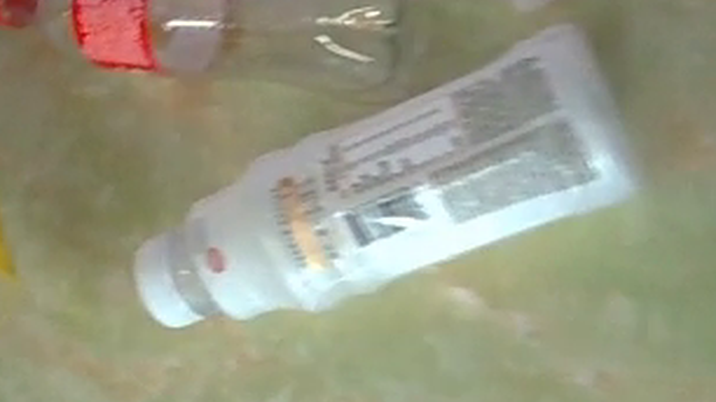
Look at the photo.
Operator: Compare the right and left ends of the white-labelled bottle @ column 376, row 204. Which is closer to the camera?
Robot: right
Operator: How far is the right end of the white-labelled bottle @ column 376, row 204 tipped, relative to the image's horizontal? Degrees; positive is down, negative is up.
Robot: -22
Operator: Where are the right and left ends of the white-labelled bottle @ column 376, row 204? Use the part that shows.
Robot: column 617, row 106 and column 140, row 299
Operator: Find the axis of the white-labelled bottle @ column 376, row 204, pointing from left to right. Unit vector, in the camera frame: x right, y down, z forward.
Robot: [0.88, -0.36, -0.30]
